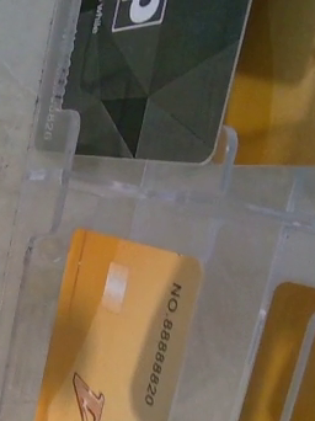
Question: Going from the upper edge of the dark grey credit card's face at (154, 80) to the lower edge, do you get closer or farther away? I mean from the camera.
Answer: closer

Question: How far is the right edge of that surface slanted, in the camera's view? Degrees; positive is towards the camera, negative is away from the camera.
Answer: 41

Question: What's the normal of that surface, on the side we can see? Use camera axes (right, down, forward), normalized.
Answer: (-0.61, -0.16, -0.77)

